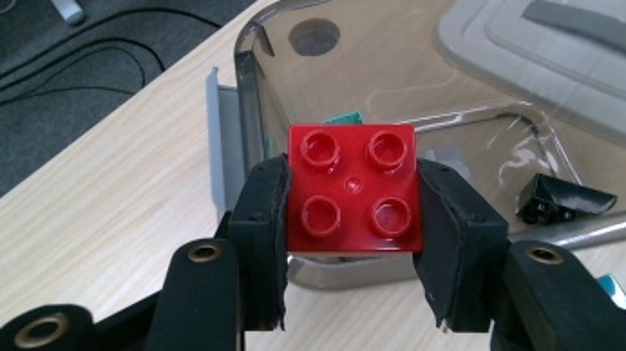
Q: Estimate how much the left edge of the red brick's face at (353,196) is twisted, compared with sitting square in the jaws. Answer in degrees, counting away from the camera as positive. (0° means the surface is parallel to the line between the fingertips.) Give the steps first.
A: Normal (right, down, forward): [0.00, -0.27, -0.96]
Line between the fingertips: [1.00, 0.01, -0.01]
Result: 0
